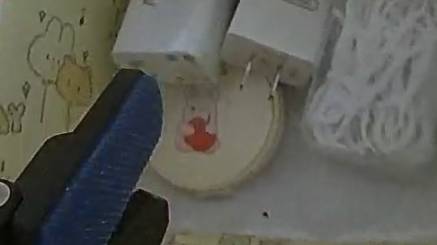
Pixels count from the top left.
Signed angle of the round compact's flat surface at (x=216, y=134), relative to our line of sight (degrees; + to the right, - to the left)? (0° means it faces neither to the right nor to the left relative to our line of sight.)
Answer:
-25
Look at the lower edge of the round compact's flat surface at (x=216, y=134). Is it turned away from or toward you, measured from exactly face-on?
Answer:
Toward
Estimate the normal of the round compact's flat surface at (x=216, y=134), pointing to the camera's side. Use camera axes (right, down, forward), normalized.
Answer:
x=-0.41, y=-0.15, z=-0.90
